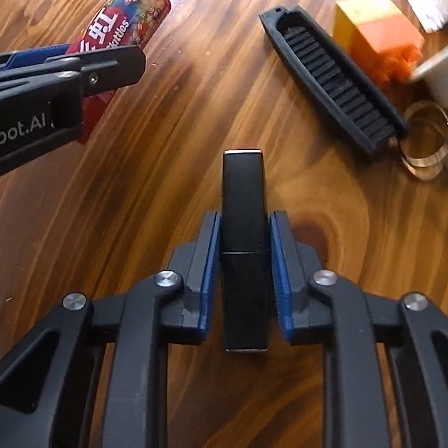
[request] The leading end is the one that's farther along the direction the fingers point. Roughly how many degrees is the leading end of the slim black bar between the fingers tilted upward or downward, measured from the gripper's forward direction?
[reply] upward by 51 degrees
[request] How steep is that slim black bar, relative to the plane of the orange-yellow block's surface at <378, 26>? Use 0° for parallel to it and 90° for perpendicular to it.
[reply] 2 degrees
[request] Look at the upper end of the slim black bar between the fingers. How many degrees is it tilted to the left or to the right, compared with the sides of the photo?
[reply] to the left by 1 degree
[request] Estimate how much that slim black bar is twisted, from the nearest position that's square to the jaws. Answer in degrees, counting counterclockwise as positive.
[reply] 1
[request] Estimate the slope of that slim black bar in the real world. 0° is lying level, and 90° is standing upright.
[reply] 0 degrees
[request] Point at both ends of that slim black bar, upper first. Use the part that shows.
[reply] <244, 150> and <247, 352>
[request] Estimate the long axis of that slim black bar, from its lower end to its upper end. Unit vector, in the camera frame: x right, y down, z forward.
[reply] x=0.00, y=-0.99, z=0.15
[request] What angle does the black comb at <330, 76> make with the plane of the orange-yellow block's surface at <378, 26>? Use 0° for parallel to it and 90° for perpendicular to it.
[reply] 4 degrees
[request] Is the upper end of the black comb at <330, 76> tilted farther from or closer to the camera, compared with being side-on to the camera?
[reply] farther from the camera
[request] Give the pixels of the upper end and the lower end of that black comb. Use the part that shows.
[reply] <267, 8> and <388, 148>
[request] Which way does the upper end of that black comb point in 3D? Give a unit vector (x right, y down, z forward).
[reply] x=-0.42, y=-0.87, z=0.26
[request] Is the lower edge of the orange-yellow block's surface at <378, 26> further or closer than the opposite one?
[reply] closer
